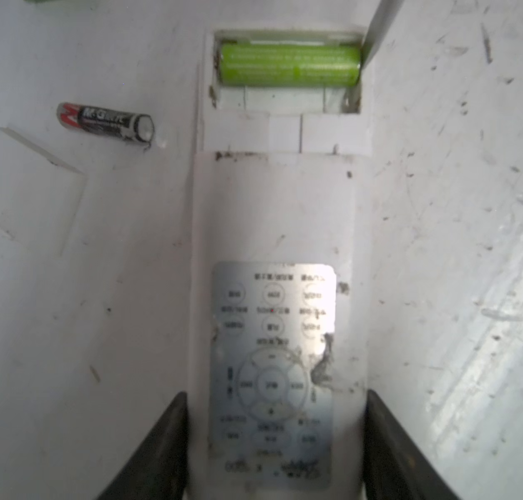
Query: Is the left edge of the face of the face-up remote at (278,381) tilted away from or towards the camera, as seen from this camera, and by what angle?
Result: 2 degrees away.
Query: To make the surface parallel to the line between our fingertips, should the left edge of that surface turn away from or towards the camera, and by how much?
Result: Turn it 3 degrees towards the camera.
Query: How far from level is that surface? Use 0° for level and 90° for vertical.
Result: 14 degrees.
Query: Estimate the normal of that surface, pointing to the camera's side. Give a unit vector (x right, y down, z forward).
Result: x=-0.09, y=0.01, z=-1.00
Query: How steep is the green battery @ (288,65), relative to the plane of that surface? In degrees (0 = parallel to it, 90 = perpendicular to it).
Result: 4 degrees.
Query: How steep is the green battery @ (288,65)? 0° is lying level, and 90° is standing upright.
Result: 10 degrees.
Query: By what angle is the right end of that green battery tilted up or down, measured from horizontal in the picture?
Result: 0 degrees.
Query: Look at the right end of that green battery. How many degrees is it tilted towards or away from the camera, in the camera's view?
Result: 5 degrees towards.
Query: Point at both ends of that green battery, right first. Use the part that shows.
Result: (360,66) and (218,65)
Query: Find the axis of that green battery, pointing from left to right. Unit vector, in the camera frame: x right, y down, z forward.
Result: x=0.99, y=0.07, z=-0.15
